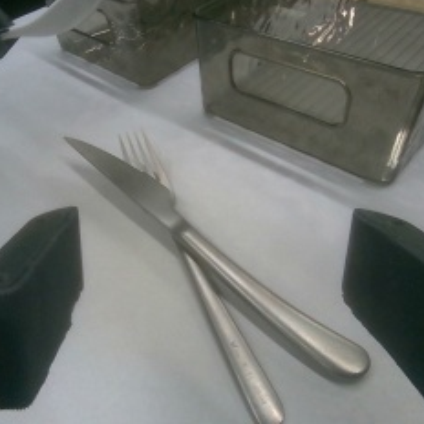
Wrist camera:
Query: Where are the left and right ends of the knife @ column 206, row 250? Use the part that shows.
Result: column 73, row 130 and column 355, row 384
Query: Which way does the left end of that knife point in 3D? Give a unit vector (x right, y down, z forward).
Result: (-0.69, -0.57, 0.43)
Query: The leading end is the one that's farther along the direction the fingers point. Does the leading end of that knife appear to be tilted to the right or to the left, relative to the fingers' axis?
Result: left
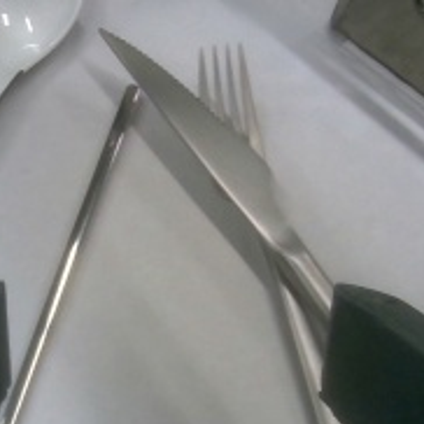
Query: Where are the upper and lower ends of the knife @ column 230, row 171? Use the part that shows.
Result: column 112, row 20 and column 345, row 319
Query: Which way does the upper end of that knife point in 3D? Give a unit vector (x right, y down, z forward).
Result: (-0.56, -0.76, 0.32)
